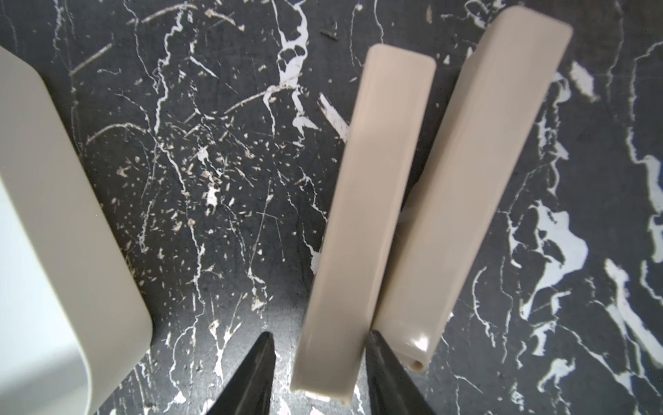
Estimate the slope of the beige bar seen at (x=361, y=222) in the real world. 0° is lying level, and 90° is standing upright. 1°
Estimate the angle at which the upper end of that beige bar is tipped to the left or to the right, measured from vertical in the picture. 13° right
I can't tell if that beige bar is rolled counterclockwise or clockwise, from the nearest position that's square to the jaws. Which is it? CW
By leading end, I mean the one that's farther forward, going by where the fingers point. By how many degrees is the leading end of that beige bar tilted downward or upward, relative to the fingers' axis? 66° up
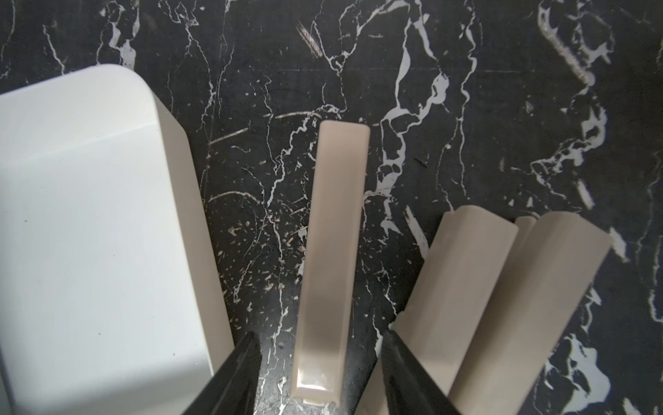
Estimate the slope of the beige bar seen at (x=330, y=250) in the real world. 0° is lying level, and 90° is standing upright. 3°
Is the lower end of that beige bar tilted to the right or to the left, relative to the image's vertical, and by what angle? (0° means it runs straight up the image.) 7° left
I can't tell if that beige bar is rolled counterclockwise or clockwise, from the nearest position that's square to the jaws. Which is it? CW
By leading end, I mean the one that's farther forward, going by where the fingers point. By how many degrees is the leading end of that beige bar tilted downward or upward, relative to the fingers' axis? 61° up
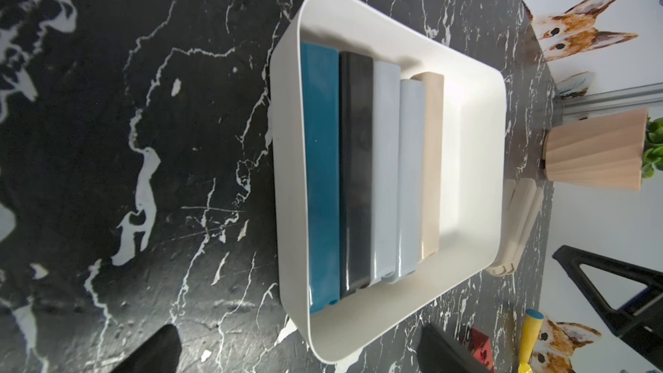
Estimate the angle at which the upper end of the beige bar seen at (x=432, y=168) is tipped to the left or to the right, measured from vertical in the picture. 1° right
